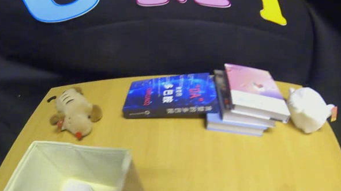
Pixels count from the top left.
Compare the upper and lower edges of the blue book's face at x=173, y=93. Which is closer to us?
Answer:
Lower.
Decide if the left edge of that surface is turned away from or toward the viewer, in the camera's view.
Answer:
Away.
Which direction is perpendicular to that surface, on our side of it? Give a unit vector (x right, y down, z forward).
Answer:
(-0.20, -0.80, -0.57)
